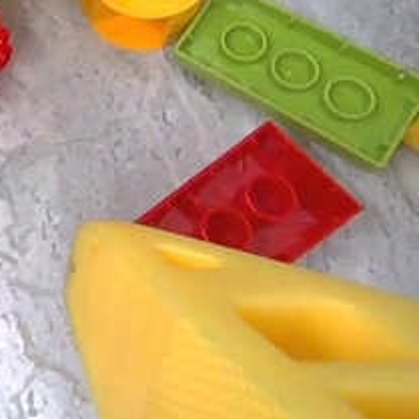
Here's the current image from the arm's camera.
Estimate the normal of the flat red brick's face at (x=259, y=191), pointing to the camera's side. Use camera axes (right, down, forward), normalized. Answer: x=0.16, y=-0.10, z=-0.98
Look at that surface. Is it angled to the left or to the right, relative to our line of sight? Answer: right
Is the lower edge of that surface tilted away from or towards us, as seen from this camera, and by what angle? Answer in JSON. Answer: {"direction": "towards", "degrees": 8}
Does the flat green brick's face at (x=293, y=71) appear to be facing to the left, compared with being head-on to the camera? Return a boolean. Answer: false
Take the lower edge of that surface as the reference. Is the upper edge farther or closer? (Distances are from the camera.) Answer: farther
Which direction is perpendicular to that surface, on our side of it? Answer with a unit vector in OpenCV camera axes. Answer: x=0.14, y=-0.15, z=-0.98
